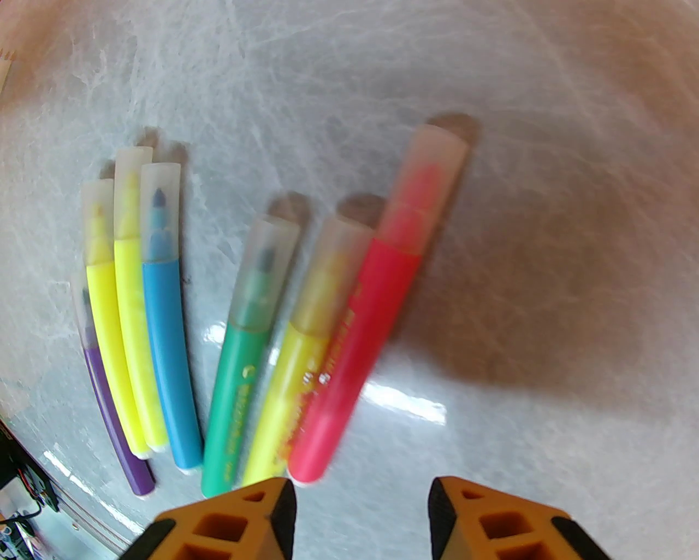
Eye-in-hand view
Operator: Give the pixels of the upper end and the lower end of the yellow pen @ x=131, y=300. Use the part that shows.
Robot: x=129, y=147 and x=161, y=451
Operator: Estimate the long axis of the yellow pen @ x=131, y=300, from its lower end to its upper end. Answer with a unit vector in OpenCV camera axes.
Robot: [0.06, -0.97, -0.23]
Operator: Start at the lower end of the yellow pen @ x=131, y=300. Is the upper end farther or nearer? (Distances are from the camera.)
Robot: Nearer.
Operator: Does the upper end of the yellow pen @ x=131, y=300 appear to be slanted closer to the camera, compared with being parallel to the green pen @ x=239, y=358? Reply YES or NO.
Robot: NO
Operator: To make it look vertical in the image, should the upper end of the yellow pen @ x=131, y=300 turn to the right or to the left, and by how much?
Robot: Turn it 6° to the right.
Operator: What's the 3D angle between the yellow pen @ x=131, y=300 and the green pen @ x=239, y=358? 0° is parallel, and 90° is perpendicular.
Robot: 16°.
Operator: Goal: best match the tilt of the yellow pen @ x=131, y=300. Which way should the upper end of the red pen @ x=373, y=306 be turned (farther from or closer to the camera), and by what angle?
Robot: Turn it 3° closer to the camera.
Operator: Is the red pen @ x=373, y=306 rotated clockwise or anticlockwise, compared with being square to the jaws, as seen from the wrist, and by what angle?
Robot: 22° clockwise.
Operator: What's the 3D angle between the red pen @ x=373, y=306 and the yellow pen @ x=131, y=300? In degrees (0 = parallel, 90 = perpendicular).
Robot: 18°.
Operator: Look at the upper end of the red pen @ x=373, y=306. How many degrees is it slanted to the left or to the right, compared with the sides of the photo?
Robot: 23° to the right.
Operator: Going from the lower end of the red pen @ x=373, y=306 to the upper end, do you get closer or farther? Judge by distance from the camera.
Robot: Closer.
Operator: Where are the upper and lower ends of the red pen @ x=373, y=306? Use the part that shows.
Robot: x=444, y=129 and x=298, y=482
